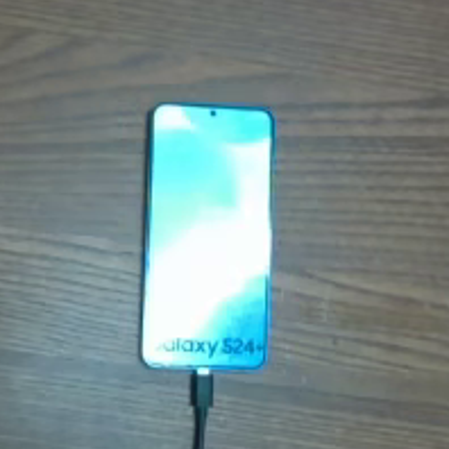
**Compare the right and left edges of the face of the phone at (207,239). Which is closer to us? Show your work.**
Normal (right, down, forward): (0.27, -0.20, -0.94)
Result: the left edge

